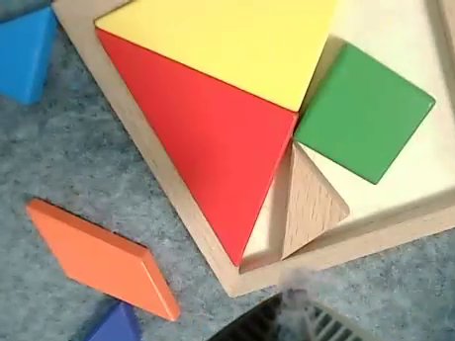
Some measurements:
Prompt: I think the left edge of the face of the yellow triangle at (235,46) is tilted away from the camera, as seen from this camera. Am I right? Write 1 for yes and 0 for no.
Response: 1

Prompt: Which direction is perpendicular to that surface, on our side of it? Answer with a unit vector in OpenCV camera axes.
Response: (-0.24, 0.36, -0.90)

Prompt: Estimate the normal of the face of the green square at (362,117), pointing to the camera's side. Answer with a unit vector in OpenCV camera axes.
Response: (-0.21, 0.38, -0.90)

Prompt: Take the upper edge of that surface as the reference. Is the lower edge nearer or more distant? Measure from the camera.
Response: More distant.

